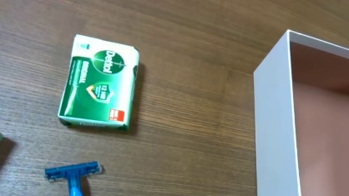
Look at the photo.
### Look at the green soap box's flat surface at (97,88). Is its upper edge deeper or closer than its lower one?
Deeper

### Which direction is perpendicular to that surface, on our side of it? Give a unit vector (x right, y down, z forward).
(0.12, -0.40, -0.91)

